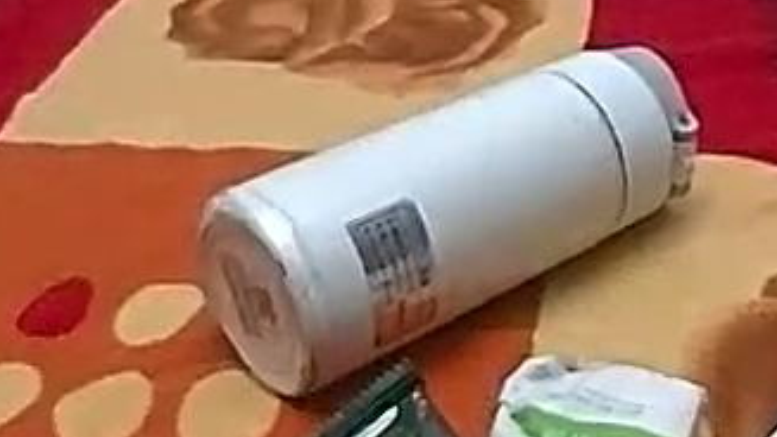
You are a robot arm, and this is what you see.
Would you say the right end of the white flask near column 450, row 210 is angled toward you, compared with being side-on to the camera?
no

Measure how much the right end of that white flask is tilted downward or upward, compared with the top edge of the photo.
25 degrees upward

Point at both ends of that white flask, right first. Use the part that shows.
column 687, row 99 and column 216, row 322

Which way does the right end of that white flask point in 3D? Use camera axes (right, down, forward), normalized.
(0.78, -0.36, 0.51)

